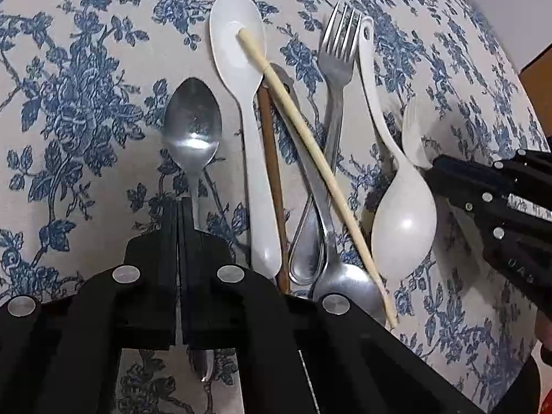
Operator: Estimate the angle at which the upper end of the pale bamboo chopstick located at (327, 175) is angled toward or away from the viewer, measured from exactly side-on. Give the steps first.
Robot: Ends: upper (240, 29); lower (394, 327)
Axis, lower to upper (right, down, forward): [-0.47, -0.88, -0.09]
Result: 6° toward the viewer.
